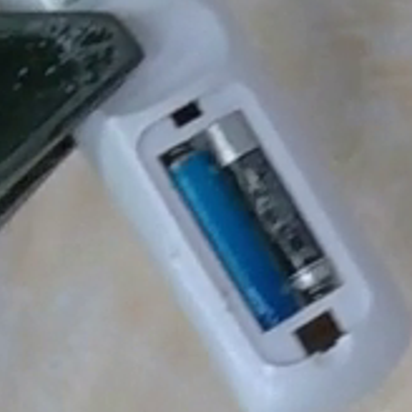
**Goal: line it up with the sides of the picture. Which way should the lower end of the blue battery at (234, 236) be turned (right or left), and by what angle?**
turn it left by 31°

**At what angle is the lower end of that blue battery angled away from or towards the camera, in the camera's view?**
towards by 3°

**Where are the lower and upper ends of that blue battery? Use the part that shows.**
(285, 320) and (183, 151)

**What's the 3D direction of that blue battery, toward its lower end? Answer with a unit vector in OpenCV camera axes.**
x=0.51, y=0.85, z=-0.08

